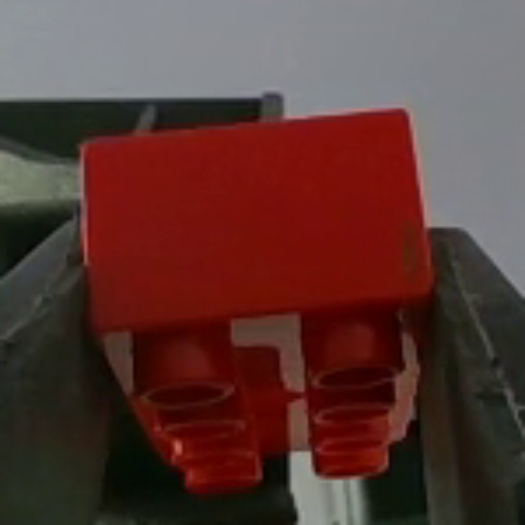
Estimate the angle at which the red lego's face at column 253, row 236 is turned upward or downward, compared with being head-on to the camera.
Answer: 19° up
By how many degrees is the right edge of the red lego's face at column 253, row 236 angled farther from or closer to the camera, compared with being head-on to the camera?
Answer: 4° closer
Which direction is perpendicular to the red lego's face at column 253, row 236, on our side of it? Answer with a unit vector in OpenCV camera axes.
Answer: [-0.07, -0.31, -0.95]
